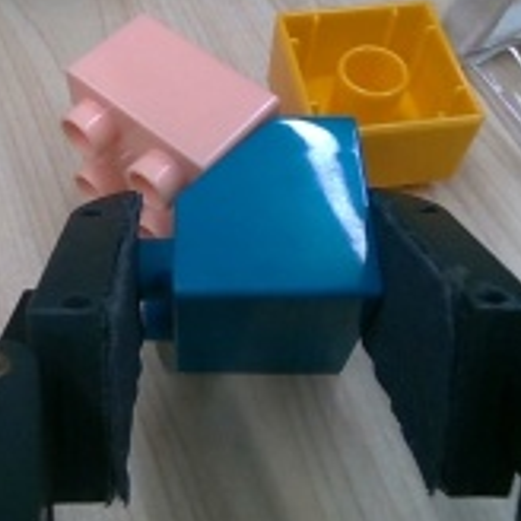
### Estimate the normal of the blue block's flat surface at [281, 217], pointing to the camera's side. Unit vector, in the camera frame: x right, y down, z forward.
(0.09, -0.44, -0.89)

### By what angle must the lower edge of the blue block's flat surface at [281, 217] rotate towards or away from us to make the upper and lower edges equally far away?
turn it 30 deg away from us

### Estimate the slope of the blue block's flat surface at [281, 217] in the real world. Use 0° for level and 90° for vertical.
2 deg

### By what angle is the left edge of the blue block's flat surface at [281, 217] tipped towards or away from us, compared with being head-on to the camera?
7 deg towards

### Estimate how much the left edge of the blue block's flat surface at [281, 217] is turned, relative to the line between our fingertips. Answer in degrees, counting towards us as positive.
0

